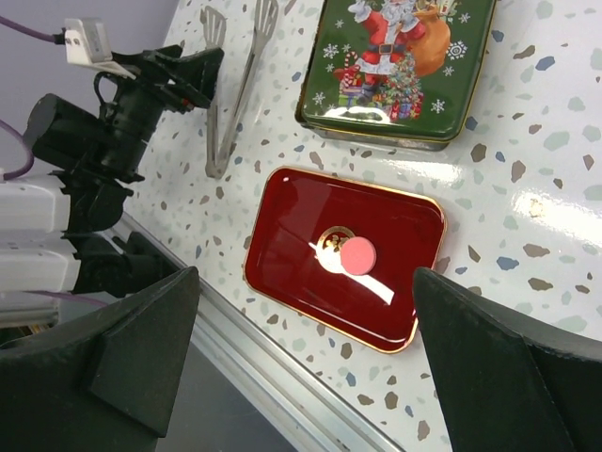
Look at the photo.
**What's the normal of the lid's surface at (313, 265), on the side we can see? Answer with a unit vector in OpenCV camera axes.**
[-0.56, -0.10, -0.83]

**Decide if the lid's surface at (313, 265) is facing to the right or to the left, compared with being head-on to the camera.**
Left

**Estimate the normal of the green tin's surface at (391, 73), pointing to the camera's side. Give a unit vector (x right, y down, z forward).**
[-0.48, -0.08, -0.87]

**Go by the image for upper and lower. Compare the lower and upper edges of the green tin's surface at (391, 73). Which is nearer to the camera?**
Lower

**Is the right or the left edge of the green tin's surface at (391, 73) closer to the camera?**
Right

